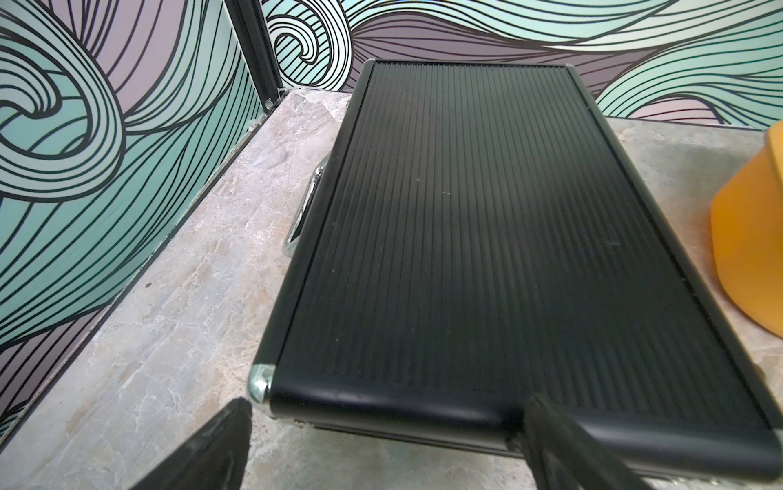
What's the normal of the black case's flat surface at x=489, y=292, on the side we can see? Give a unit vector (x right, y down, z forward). (0.00, -0.61, -0.80)
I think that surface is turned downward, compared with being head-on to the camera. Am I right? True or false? false
